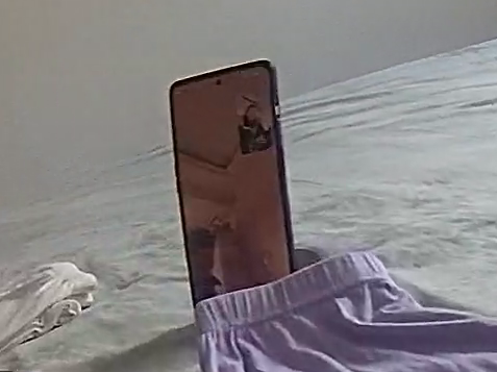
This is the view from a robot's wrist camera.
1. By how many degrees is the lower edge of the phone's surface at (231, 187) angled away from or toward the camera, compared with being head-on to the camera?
toward by 1 degree
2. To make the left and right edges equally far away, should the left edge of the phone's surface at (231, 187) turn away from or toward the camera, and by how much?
turn it toward the camera by 23 degrees
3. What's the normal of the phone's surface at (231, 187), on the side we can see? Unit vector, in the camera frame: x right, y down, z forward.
[-0.36, -0.02, -0.93]
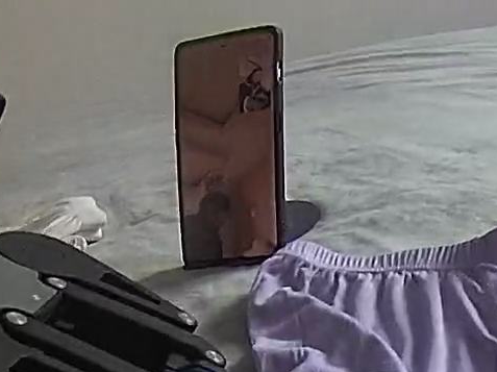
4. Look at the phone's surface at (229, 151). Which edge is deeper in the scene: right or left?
left
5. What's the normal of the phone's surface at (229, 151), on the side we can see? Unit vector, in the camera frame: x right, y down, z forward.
[-0.47, 0.04, -0.88]
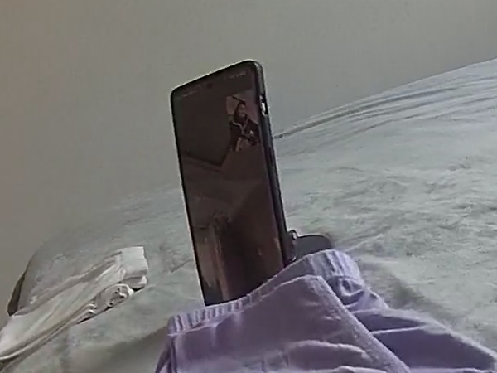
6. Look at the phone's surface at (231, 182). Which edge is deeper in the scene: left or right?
left
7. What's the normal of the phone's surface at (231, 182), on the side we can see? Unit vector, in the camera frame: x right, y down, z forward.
[-0.56, 0.03, -0.83]
